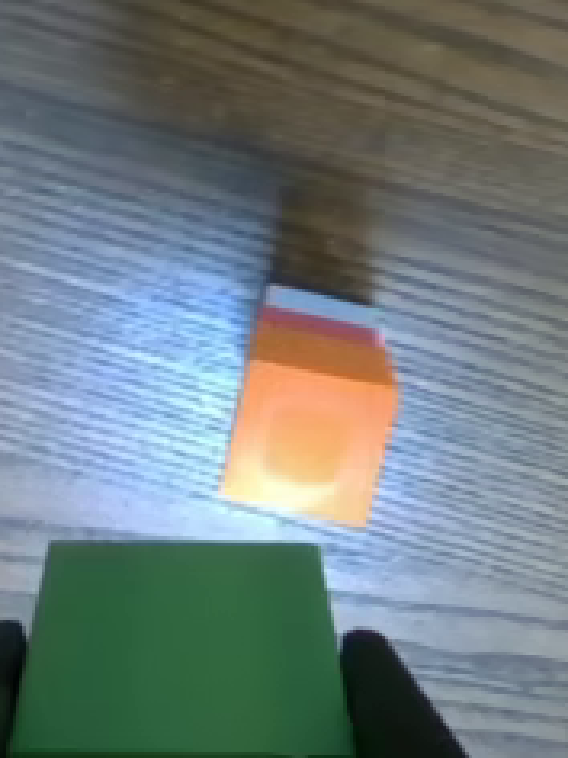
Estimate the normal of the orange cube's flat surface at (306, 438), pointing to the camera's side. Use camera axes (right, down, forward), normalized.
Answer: [-0.04, 0.28, -0.96]
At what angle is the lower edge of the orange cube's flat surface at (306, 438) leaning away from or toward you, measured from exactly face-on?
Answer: Away by 19 deg
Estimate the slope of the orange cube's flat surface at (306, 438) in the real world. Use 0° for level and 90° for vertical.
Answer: 2 deg
